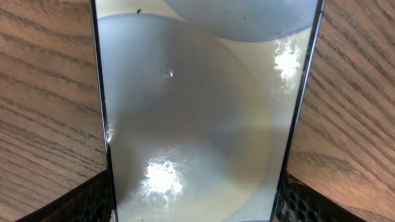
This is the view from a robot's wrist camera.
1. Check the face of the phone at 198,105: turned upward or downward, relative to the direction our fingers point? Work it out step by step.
Normal (right, down, forward): (0.00, 0.29, -0.96)
Fingers: (0.01, -0.44, 0.90)
Result: up
